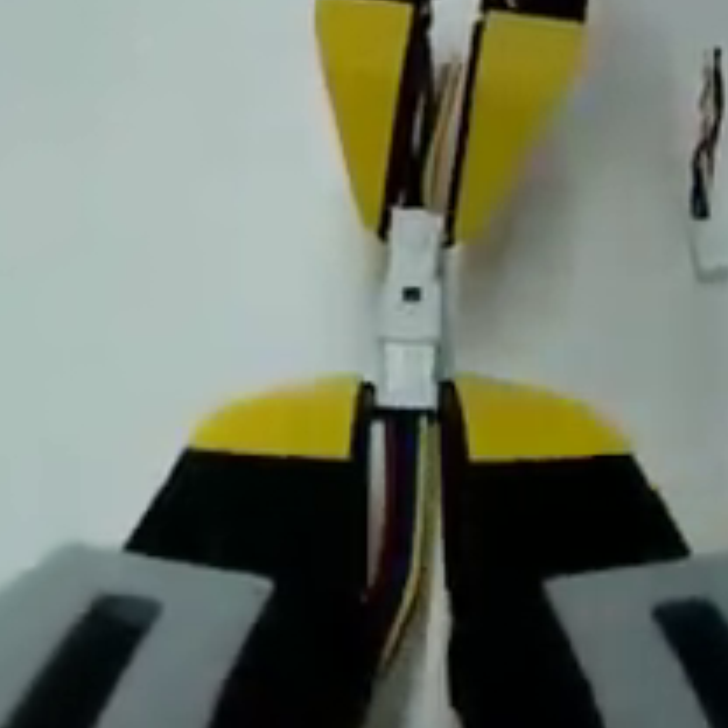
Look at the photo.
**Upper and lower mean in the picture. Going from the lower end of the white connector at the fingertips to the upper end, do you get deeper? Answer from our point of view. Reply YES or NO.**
YES

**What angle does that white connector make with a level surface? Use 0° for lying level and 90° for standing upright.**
9°.

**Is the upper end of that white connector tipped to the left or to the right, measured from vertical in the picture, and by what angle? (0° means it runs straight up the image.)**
To the right by 2°.

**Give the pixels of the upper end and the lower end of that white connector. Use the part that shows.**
[417, 211] and [410, 411]

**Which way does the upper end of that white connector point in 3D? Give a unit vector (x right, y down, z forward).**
(0.07, -0.93, 0.36)

